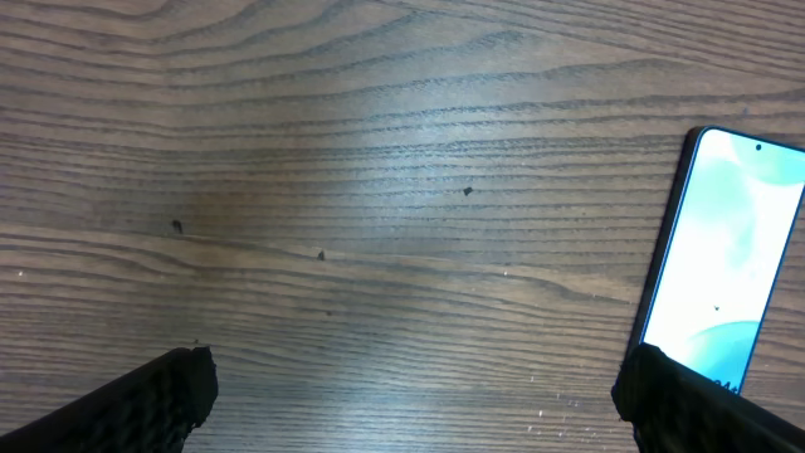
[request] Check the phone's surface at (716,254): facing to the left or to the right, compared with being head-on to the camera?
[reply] Right.
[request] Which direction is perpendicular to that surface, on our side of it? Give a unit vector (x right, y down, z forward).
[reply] (0.11, 0.14, -0.98)
